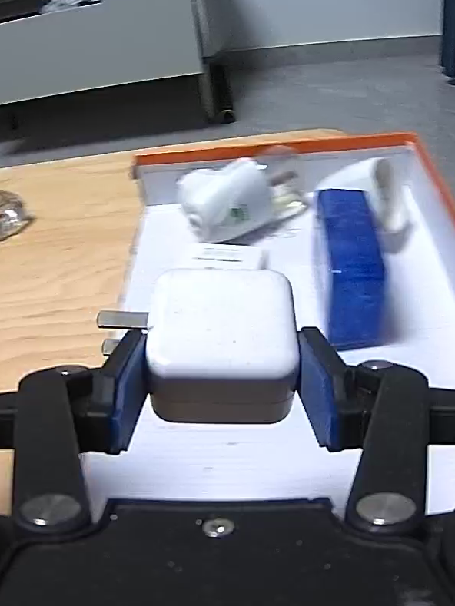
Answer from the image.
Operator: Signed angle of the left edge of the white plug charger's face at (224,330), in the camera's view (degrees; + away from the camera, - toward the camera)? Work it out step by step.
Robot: Normal (right, down, forward): (0.02, -0.65, -0.76)
Result: -1
